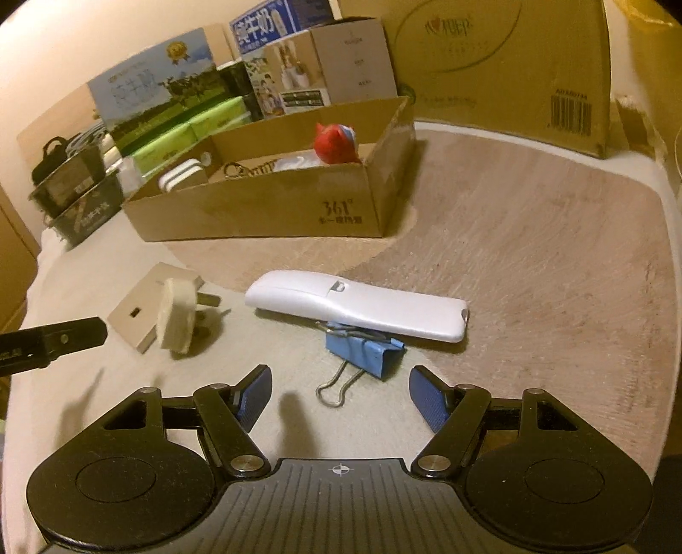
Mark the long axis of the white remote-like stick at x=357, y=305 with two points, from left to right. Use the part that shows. x=247, y=282 and x=466, y=326
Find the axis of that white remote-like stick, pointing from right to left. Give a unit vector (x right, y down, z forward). x=-0.92, y=-0.16, z=0.36
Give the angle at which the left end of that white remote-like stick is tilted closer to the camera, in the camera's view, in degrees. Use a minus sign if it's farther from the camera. -20
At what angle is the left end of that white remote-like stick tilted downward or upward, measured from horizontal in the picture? upward by 11 deg
